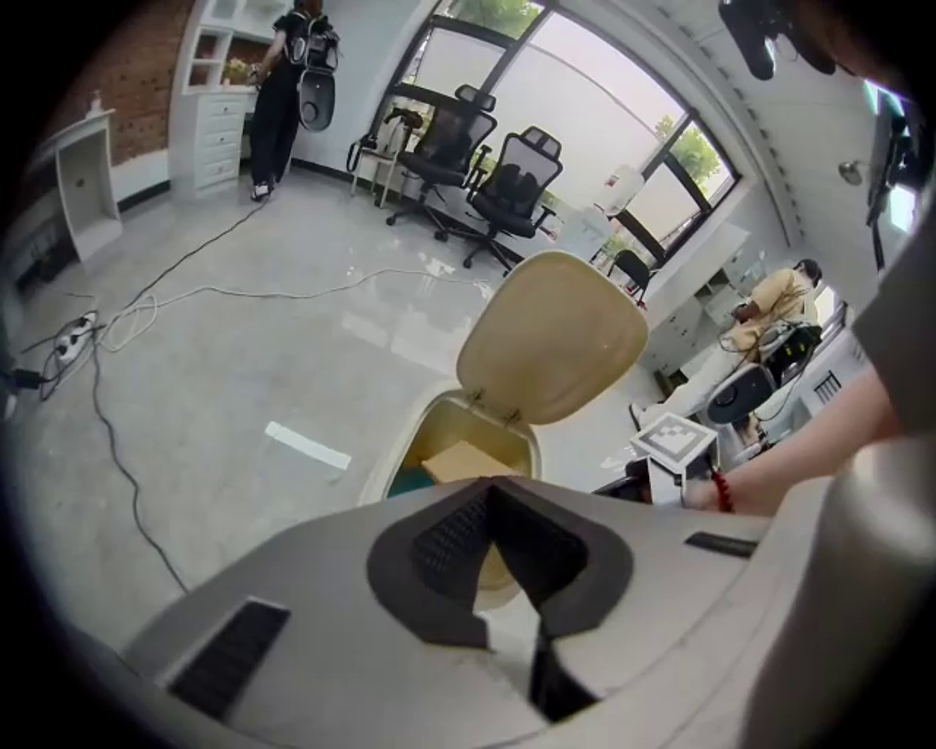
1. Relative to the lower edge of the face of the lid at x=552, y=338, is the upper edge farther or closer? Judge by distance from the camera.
closer
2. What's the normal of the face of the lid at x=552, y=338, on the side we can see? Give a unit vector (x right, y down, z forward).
[-0.25, 0.56, -0.79]
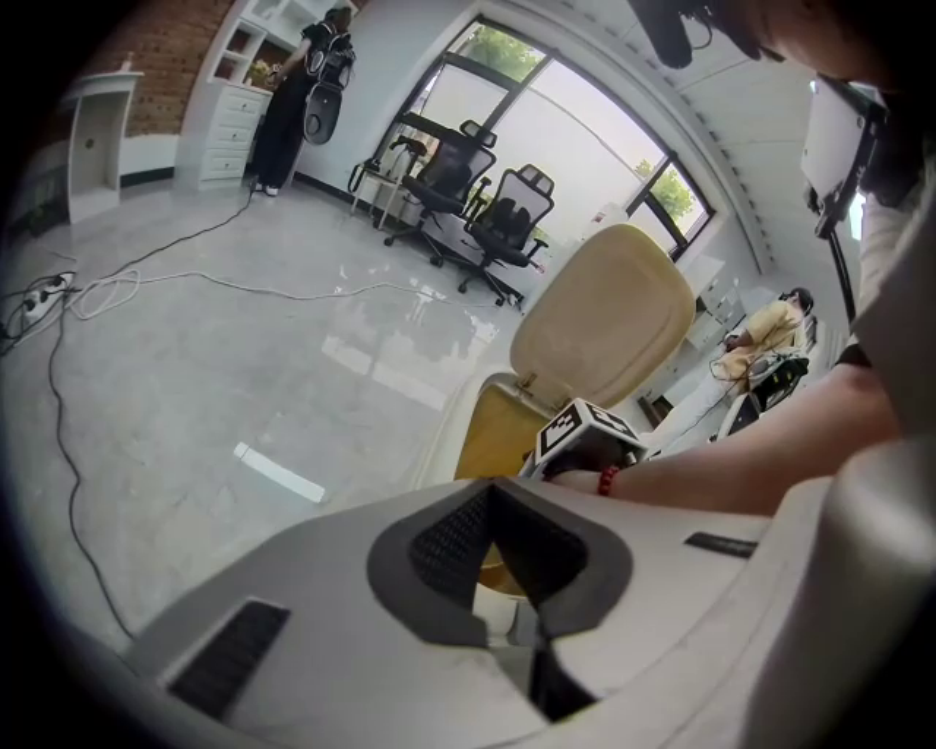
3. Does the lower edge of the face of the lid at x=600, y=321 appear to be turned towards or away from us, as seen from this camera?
away
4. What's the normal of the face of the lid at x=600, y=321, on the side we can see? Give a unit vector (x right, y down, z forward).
[-0.22, 0.46, -0.86]
